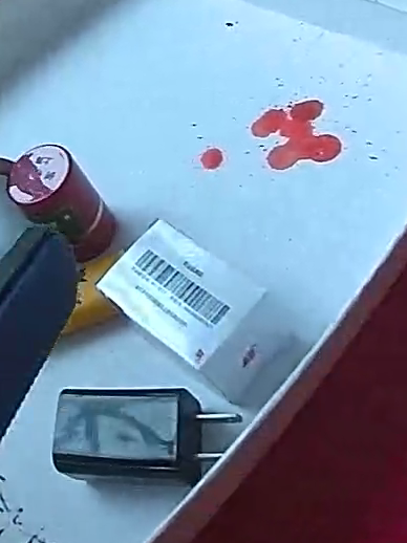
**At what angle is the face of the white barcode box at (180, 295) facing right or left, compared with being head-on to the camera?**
left by 22°

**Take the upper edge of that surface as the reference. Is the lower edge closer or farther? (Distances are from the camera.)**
closer

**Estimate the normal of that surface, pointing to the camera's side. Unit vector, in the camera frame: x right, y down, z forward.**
[-0.31, -0.46, -0.83]

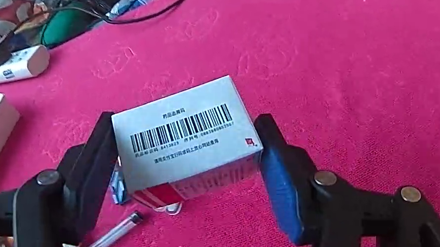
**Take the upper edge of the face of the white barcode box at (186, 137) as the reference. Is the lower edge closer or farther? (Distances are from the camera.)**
closer

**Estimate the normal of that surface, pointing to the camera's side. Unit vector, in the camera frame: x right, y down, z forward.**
[-0.06, -0.38, -0.92]

